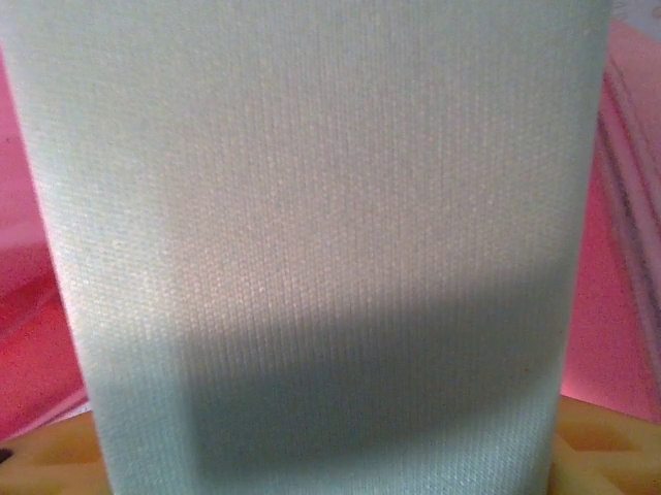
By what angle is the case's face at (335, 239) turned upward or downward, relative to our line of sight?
7° down

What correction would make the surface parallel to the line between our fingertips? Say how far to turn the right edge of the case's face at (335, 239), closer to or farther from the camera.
turn it 2° closer to the camera

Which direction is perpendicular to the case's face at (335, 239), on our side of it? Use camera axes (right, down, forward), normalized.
x=0.03, y=0.13, z=-0.99

